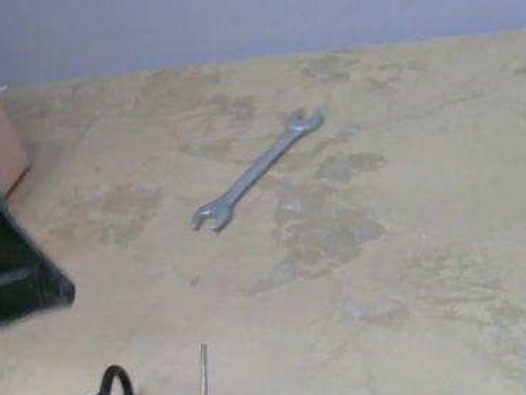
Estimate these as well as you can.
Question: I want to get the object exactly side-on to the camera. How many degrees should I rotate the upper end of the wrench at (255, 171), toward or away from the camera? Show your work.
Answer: Ends: upper (317, 107); lower (198, 232)
Axis, lower to upper (right, down, forward): (0.61, -0.64, 0.48)
Result: Turn it 30° toward the camera

